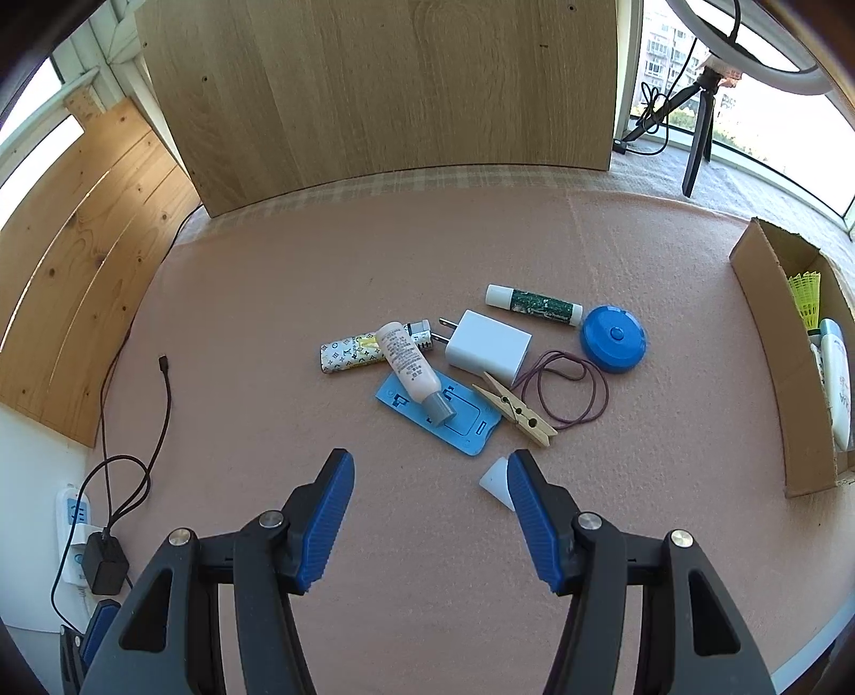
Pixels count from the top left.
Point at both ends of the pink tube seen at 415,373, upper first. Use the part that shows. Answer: 384,325 and 445,422
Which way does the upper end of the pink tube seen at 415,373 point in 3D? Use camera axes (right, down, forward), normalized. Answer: [-0.52, -0.79, 0.34]
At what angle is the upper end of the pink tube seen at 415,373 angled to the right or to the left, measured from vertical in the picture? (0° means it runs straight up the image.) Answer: left by 32 degrees
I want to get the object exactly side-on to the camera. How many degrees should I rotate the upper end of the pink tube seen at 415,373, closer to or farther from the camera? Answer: turn it closer to the camera by 17 degrees
